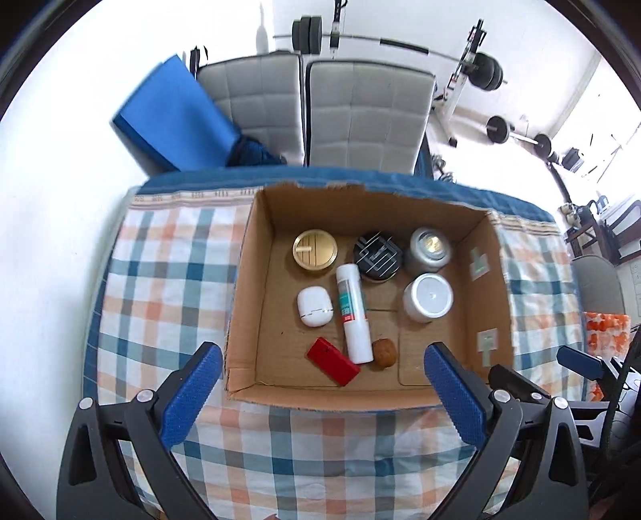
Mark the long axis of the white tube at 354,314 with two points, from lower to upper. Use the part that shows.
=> 362,364 and 345,264
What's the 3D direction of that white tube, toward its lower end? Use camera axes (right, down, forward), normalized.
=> x=0.14, y=0.92, z=-0.36
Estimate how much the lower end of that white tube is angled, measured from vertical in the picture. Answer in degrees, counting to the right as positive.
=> 10
